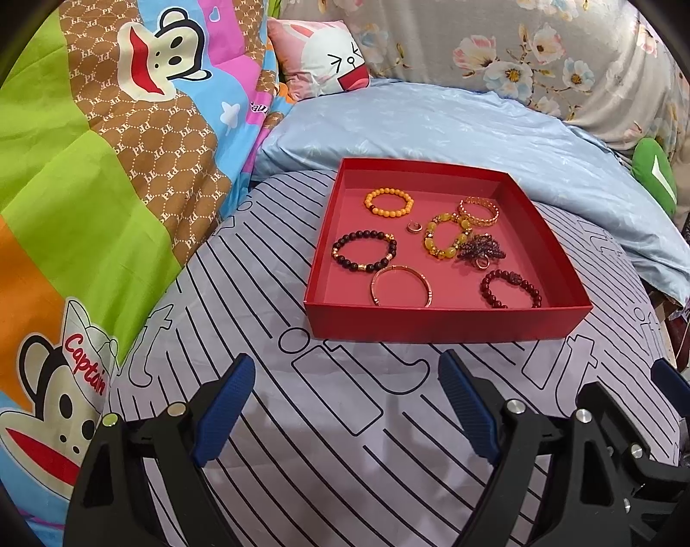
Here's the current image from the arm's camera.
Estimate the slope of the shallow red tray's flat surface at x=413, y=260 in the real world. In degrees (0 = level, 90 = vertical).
0°.
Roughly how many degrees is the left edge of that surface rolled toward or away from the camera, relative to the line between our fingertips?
Away from the camera by 4°.
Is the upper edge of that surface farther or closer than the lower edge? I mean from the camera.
Farther.
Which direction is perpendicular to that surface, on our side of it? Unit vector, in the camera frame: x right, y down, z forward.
x=-0.05, y=-0.67, z=-0.74
